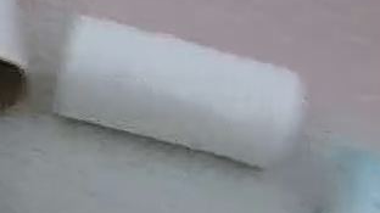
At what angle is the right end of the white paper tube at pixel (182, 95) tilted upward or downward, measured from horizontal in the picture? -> Downward by 16°.
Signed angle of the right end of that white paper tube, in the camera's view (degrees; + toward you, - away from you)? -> -7
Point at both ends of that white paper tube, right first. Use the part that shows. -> (302, 130) and (61, 63)
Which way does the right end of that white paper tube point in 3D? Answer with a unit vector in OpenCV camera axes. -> (0.96, 0.26, 0.13)
